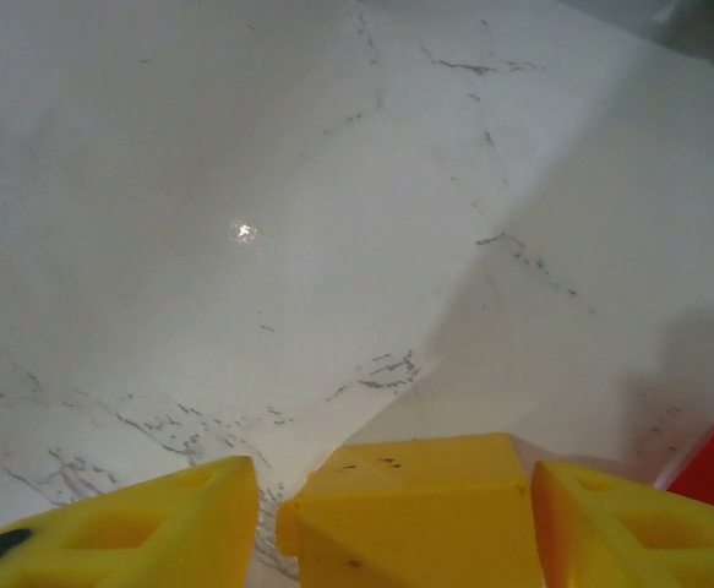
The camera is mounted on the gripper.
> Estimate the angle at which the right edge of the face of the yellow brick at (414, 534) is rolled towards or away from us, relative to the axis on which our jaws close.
5 degrees towards
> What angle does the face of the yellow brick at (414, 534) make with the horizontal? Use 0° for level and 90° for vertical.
3 degrees
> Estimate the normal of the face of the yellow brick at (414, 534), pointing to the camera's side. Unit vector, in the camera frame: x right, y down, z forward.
[-0.17, 0.01, -0.99]
